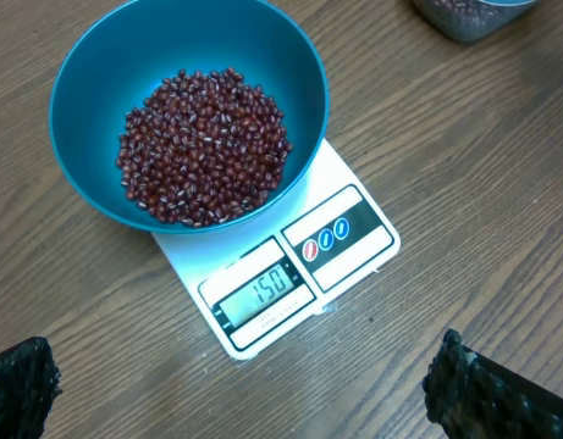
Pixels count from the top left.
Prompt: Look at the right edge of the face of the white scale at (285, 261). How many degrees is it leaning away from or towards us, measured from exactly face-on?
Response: Away from us by 5 degrees.

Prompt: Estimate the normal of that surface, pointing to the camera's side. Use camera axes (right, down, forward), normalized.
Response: x=0.09, y=-0.21, z=-0.97

